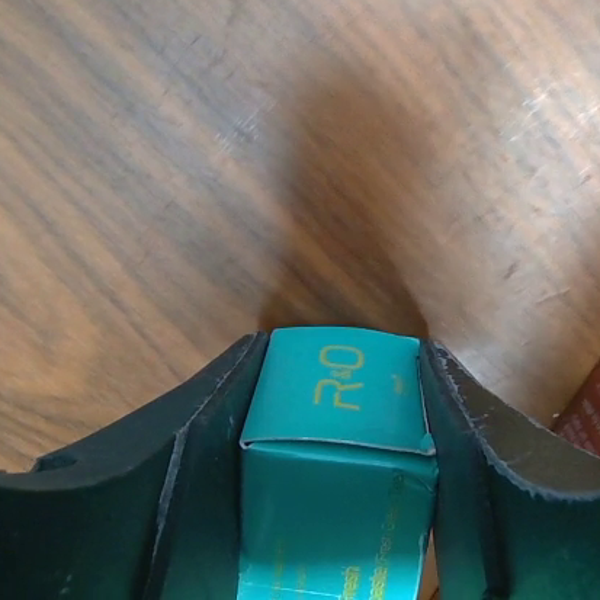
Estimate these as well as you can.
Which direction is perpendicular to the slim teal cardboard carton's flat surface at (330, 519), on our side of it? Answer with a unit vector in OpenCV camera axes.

x=-0.13, y=0.30, z=-0.94

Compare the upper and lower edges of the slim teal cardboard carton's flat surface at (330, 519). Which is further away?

lower

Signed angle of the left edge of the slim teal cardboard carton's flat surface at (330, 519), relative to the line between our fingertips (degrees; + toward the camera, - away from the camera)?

-1

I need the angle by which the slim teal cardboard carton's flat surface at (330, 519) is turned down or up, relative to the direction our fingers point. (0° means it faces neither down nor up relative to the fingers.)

35 degrees up

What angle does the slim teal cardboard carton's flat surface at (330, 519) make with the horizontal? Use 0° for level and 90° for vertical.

7 degrees

